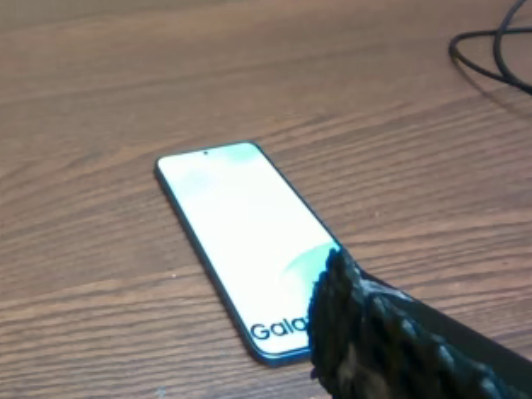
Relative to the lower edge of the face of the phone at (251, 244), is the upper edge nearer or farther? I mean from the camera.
Farther.
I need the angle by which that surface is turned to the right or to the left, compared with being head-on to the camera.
9° to the right.
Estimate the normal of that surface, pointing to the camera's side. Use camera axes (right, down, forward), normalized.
x=0.12, y=-0.75, z=-0.65
